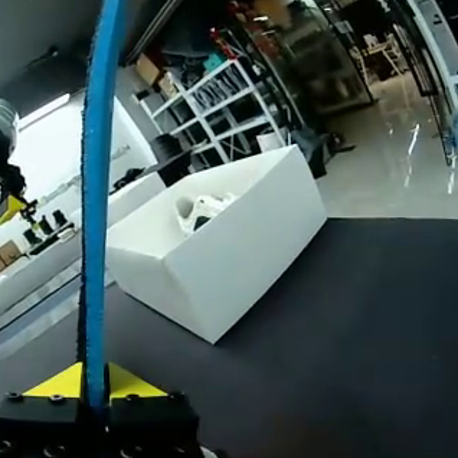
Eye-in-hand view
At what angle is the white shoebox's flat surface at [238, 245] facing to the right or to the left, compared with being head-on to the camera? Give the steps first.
Normal (right, down, forward): [0.64, 0.05, -0.76]
Result: right by 42°
